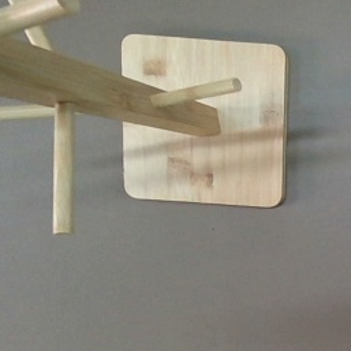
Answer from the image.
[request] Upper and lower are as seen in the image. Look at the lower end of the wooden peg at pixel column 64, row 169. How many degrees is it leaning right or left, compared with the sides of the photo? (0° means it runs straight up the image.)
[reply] left by 1 degree
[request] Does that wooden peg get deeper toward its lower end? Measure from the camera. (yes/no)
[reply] no
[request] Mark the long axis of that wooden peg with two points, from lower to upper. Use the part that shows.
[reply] column 62, row 234 and column 65, row 102
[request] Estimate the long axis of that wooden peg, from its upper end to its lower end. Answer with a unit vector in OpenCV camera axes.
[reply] (-0.02, 0.94, -0.34)
